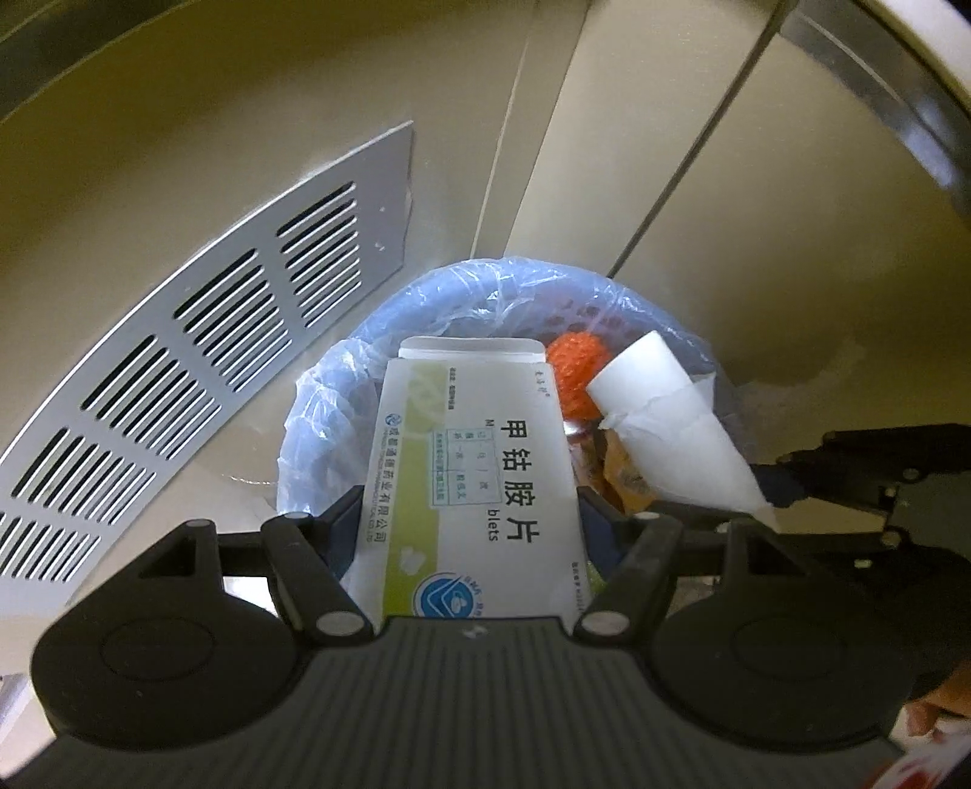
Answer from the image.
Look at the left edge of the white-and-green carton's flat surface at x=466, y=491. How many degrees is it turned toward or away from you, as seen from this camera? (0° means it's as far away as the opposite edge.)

2° toward.

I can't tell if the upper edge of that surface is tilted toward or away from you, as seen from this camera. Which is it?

Away.

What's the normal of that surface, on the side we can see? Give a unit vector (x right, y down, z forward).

x=0.05, y=-0.73, z=-0.69

